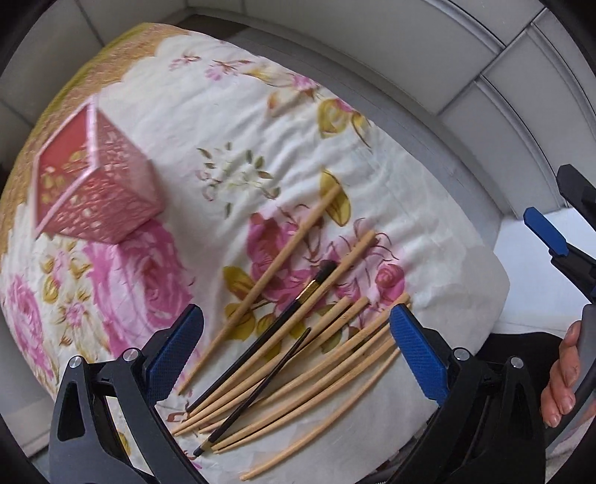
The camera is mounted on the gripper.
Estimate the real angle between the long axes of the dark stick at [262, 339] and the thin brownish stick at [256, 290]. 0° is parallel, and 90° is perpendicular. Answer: 5 degrees
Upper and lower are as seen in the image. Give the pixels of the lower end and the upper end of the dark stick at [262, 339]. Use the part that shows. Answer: [187, 411] and [334, 261]
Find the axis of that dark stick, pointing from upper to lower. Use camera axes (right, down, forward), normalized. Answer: [-0.67, 0.73, -0.14]
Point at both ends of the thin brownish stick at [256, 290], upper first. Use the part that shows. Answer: [338, 184] and [177, 393]
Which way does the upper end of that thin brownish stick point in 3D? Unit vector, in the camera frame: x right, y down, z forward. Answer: [0.60, -0.78, 0.15]
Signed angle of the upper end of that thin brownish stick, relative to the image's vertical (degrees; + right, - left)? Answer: 38
